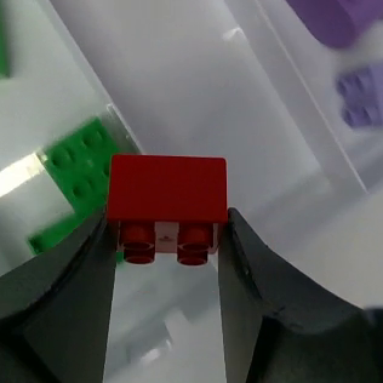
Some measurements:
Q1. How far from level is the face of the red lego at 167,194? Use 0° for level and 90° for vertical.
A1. 26°

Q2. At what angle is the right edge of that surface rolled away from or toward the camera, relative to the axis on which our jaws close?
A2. away by 3°

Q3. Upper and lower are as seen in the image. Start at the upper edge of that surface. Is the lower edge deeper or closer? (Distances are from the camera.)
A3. closer

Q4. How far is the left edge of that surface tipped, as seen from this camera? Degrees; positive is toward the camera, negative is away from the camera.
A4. 1

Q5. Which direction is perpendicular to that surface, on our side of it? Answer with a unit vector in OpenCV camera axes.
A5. x=0.06, y=-0.30, z=-0.95

